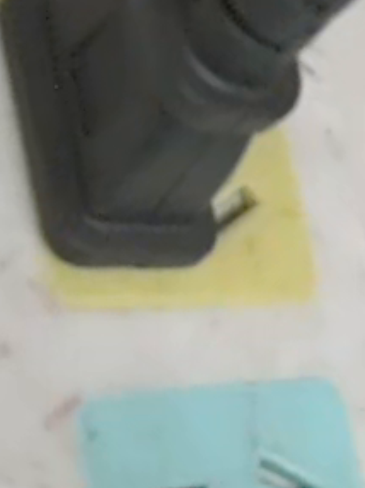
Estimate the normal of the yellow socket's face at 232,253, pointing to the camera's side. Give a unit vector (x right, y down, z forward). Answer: (0.52, -0.32, -0.79)
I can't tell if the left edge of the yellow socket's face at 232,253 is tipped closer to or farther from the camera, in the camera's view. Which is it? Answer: Closer.
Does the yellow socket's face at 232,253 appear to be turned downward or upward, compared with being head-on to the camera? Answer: Up.
